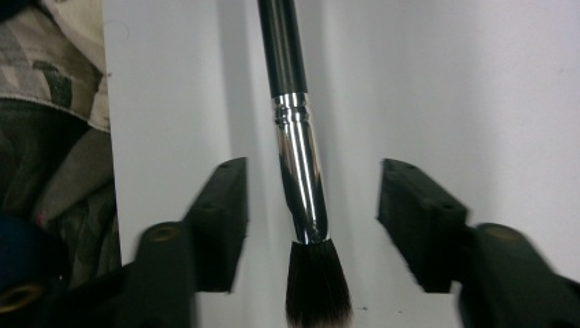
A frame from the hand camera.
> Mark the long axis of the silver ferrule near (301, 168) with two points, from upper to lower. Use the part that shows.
(287, 93) and (314, 243)
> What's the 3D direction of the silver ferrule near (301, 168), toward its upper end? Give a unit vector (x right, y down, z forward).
x=-0.18, y=-0.98, z=0.05
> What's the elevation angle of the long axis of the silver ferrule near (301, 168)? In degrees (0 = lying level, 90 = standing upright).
6 degrees
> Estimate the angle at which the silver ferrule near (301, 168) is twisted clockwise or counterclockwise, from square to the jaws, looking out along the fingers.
11 degrees counterclockwise
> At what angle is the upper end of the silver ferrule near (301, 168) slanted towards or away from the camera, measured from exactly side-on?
2 degrees away
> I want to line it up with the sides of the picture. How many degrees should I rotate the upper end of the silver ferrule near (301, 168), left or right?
Turn it 10 degrees right
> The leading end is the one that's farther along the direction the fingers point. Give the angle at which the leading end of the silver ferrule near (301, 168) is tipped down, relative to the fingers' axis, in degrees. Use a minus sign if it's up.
-69
